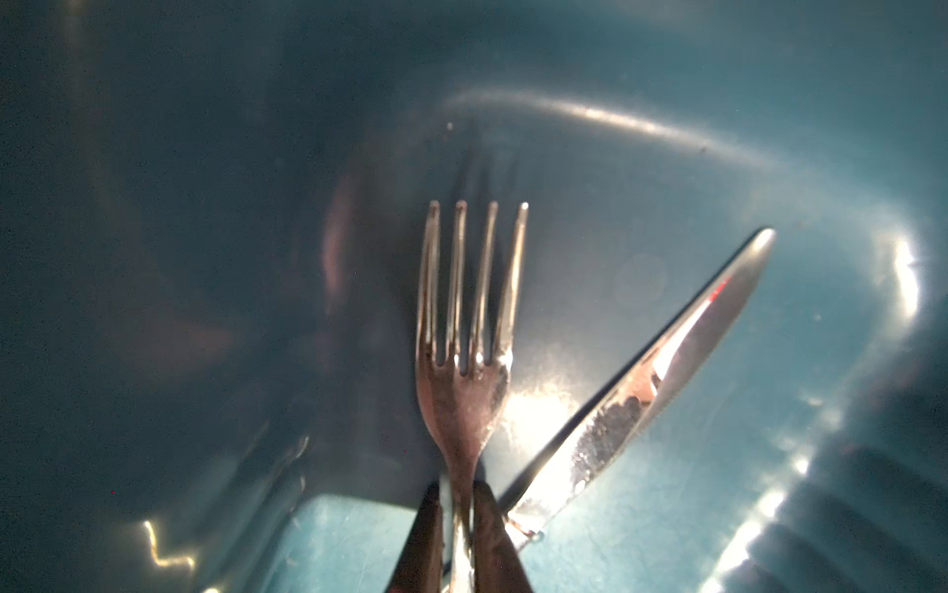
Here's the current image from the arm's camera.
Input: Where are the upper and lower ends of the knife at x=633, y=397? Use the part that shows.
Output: x=786, y=236 and x=505, y=533
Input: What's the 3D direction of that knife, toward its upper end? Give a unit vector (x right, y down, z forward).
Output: x=0.61, y=-0.78, z=-0.18
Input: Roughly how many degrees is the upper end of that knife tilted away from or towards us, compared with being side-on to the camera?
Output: towards by 7 degrees
